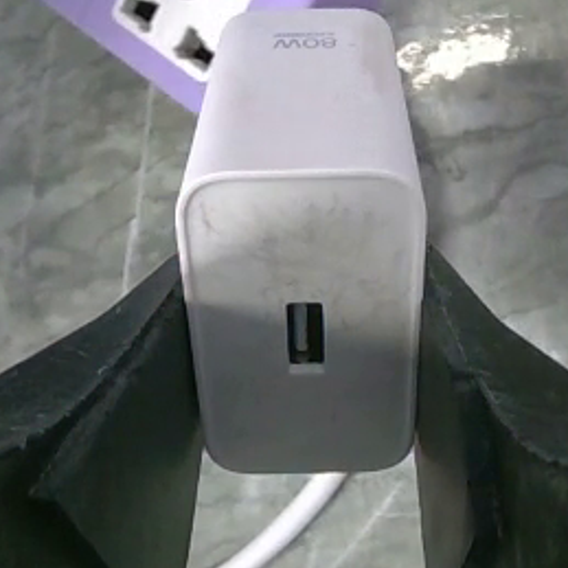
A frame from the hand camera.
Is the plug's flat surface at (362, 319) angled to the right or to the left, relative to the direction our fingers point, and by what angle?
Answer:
3° to the right.
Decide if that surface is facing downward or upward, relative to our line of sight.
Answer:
Downward.
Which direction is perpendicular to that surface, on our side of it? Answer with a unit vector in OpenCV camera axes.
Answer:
x=-0.02, y=0.58, z=-0.81
